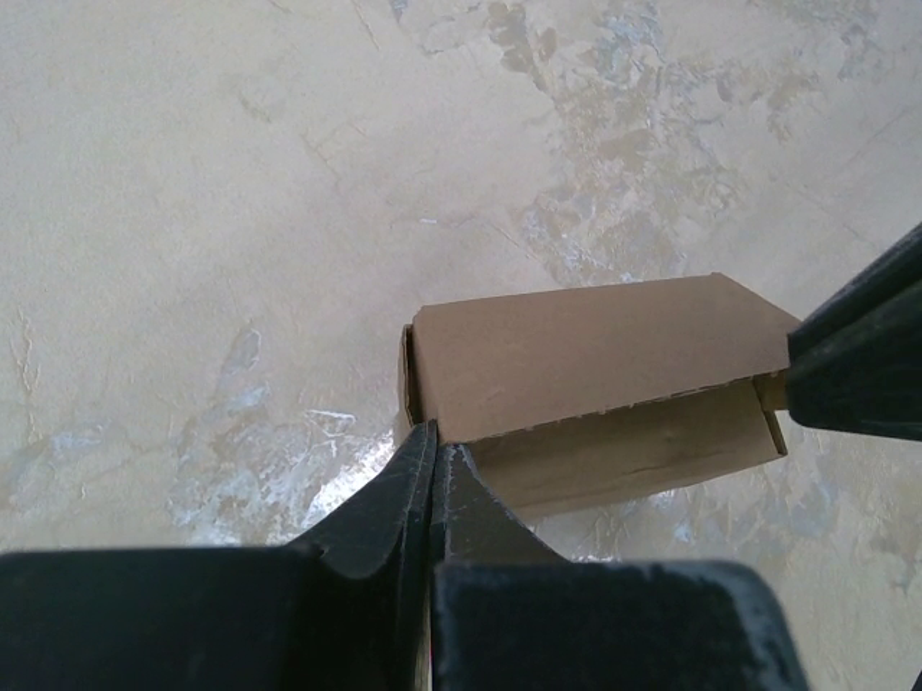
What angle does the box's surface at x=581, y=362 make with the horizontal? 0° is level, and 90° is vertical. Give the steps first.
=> Normal (right, down, forward): x=-0.02, y=-0.78, z=-0.63
Up: x=0.12, y=-0.33, z=-0.94
Result: 33°
